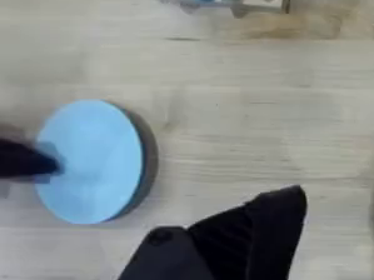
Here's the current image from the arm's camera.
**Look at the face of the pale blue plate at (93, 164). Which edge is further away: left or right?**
Left.

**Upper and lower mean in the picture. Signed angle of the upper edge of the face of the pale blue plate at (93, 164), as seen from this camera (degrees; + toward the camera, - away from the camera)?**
-3

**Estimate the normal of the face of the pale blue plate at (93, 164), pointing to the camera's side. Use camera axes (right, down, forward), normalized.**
(-0.48, -0.09, -0.87)

